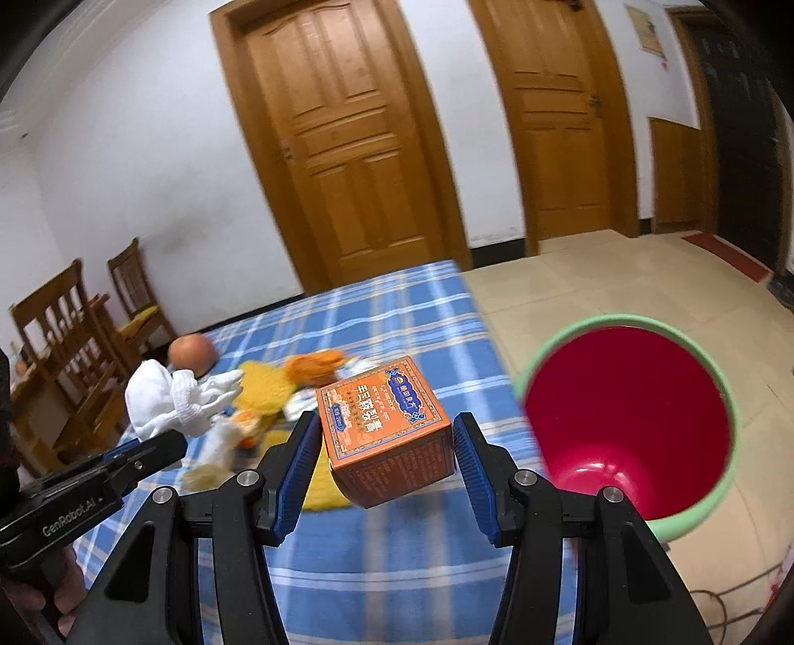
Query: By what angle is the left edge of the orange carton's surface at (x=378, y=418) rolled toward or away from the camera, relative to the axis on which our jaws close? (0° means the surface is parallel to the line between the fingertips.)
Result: 10° away
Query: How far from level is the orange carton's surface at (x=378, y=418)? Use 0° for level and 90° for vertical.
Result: 10°
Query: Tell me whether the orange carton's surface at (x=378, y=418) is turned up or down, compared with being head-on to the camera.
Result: Up
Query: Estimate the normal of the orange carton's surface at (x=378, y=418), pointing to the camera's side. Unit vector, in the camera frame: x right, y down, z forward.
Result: (-0.16, -0.74, -0.65)
